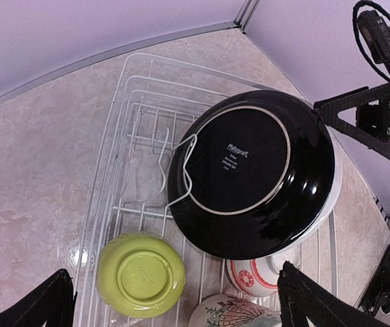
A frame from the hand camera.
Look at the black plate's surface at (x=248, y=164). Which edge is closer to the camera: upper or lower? lower
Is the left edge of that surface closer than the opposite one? no
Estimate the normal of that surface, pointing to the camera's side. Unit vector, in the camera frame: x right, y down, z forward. x=-0.53, y=-0.38, z=-0.76
